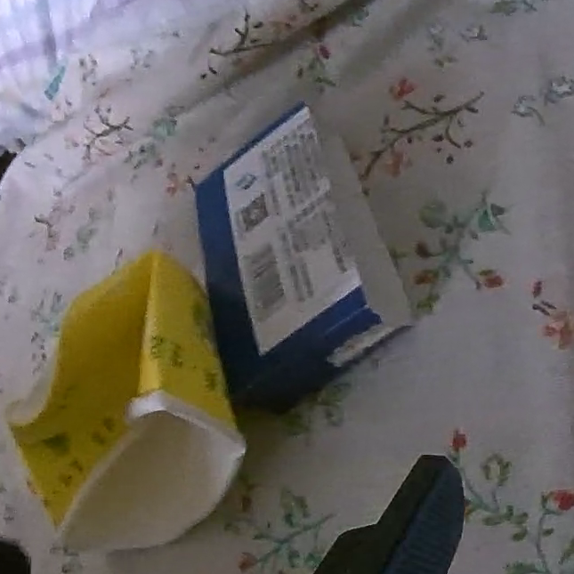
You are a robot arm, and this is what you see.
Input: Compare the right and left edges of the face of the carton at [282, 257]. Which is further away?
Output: Left.
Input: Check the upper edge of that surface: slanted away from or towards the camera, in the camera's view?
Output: Away.
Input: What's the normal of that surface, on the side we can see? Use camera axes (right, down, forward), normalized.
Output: x=-0.65, y=-0.37, z=-0.66
